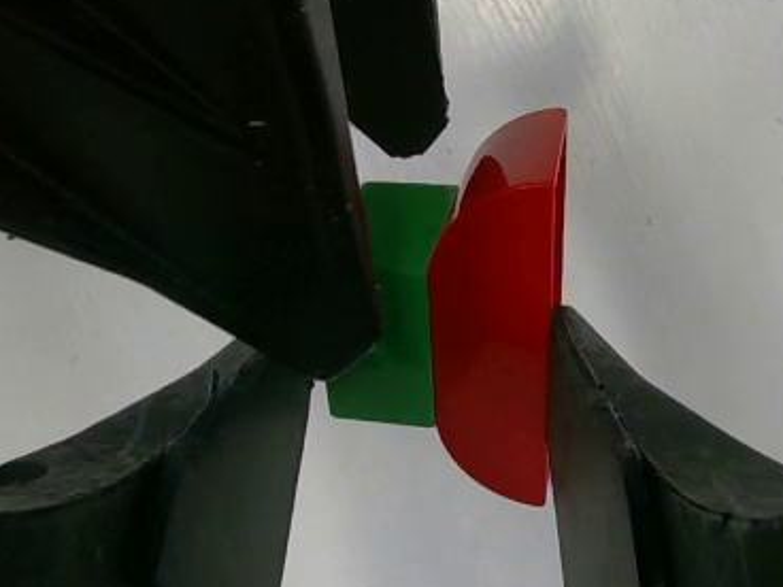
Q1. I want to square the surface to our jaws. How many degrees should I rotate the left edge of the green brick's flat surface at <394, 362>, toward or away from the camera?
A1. Turn it toward the camera by 9°

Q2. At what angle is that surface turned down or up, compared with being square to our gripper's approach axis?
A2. Up by 21°

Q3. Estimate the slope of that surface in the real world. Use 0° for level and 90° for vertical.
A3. 31°

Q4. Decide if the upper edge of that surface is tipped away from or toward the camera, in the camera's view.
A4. Toward the camera

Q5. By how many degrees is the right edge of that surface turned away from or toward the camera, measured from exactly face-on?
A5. Toward the camera by 17°

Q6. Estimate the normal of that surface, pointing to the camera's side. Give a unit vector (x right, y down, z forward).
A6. [-0.23, 0.55, -0.80]

